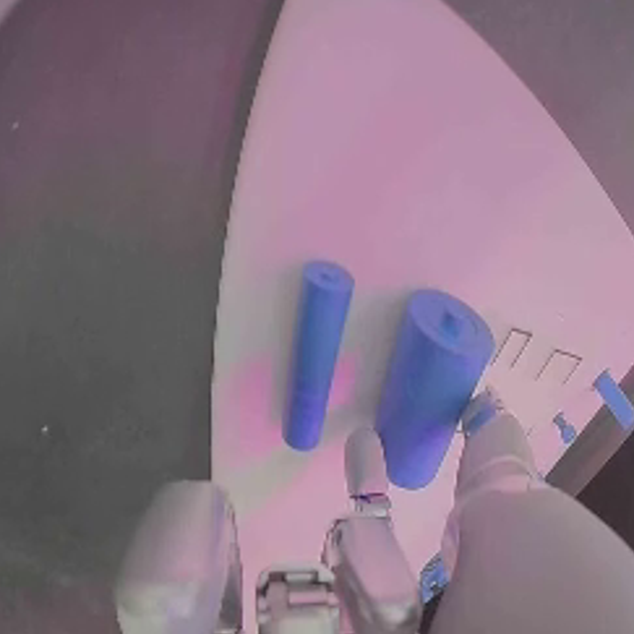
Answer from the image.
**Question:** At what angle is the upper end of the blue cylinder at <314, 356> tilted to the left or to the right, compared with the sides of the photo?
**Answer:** 10 deg to the right.

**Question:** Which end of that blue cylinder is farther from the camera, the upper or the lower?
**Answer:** The lower end.

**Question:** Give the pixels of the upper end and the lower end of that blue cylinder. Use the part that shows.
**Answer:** <332, 262> and <300, 450>

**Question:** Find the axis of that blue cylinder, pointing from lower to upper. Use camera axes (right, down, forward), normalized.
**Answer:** (0.18, -0.86, -0.48)

